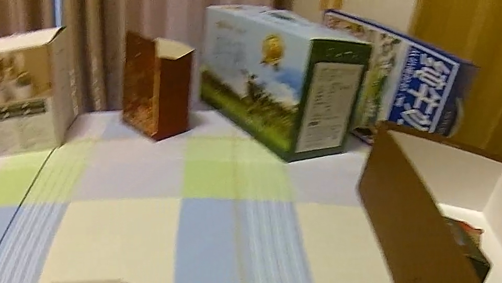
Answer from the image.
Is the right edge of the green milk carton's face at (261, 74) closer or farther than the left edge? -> Closer
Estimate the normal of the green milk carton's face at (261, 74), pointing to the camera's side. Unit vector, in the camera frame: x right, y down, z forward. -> (-0.81, 0.16, -0.56)
